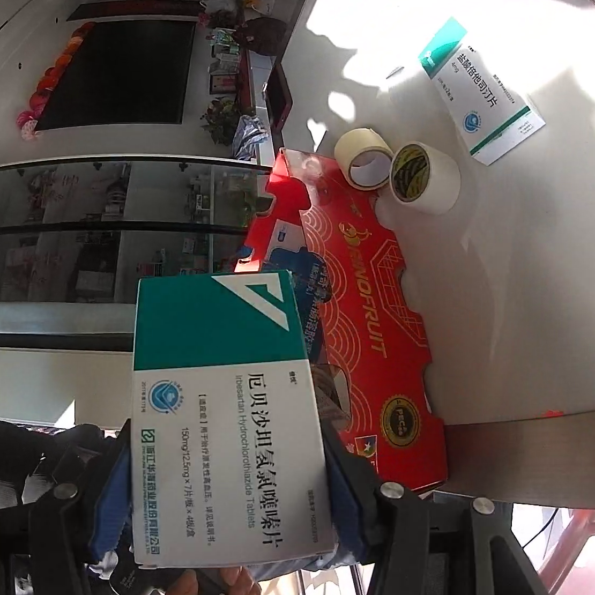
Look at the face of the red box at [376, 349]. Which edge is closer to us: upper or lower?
the lower edge

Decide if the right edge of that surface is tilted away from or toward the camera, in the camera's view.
away from the camera

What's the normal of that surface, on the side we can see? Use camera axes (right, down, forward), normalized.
(0.36, -0.47, -0.81)

